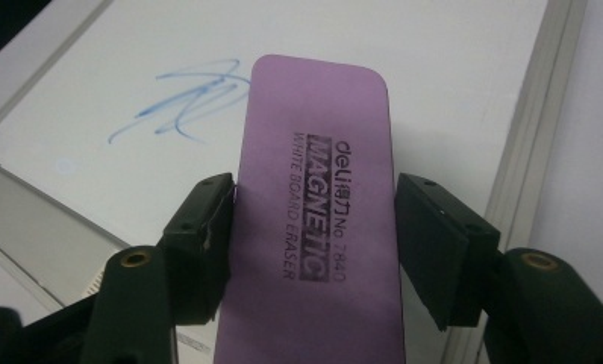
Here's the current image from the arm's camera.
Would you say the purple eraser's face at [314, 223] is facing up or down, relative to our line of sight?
up

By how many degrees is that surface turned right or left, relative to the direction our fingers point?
right by 2°

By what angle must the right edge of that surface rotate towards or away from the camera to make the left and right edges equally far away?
turn it towards the camera by 8°

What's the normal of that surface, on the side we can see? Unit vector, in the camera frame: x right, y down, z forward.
x=0.09, y=-0.36, z=-0.93

